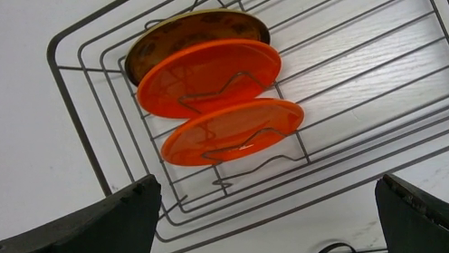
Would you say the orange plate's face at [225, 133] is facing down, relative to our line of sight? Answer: yes
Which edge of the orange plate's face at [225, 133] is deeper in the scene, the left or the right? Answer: right
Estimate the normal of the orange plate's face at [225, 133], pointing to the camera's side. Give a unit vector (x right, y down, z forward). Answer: x=0.23, y=0.87, z=-0.43
